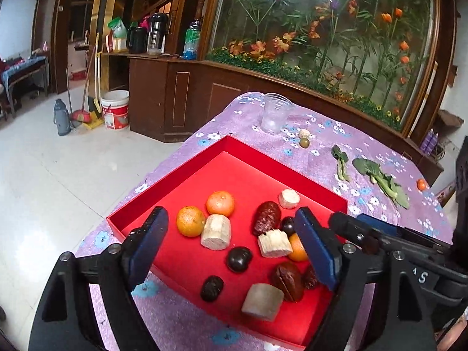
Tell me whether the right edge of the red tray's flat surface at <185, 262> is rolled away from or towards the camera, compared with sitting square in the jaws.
Away
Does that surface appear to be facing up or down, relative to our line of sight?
Up
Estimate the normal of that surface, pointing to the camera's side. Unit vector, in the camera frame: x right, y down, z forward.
(0.25, -0.72, -0.65)
